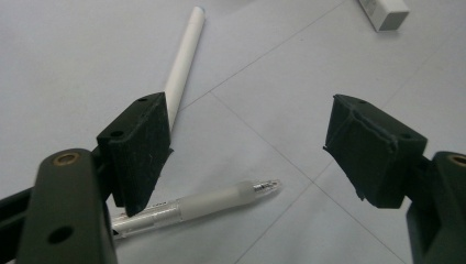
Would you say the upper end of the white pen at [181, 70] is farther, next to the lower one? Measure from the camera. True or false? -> true
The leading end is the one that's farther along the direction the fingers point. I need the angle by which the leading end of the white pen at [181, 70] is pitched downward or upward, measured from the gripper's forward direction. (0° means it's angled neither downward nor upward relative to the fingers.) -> 43 deg up
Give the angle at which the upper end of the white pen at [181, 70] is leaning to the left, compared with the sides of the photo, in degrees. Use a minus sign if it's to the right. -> -17
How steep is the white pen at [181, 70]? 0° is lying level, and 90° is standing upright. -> 2 deg
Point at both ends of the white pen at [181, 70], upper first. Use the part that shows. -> [200, 7] and [164, 128]
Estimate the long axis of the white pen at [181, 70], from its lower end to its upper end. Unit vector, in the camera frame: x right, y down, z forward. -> (0.11, -0.86, 0.49)
